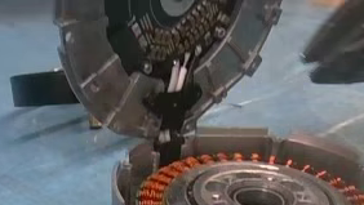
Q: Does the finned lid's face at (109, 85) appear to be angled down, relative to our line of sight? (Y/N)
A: Y
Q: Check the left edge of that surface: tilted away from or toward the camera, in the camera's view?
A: Toward
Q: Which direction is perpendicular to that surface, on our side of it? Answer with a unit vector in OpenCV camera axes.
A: [0.69, 0.19, -0.70]
